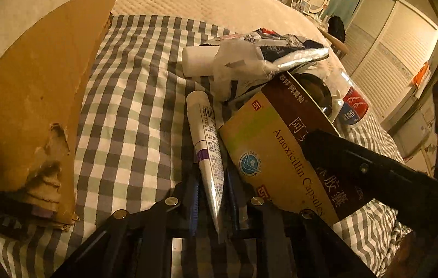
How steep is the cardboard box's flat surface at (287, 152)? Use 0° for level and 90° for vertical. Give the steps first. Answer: Normal (right, down, forward): x=-0.65, y=-0.08, z=-0.76
Up: x=0.29, y=-0.50, z=-0.82
Result: 62 degrees
